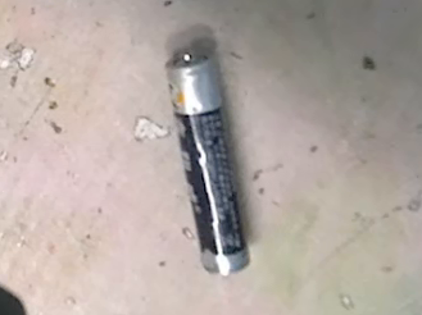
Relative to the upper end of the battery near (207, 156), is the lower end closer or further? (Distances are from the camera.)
further
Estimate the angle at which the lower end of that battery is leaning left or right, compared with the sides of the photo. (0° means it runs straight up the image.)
right by 10 degrees
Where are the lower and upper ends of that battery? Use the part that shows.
(227, 274) and (187, 42)
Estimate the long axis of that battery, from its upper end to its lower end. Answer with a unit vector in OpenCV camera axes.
x=0.15, y=0.94, z=0.31
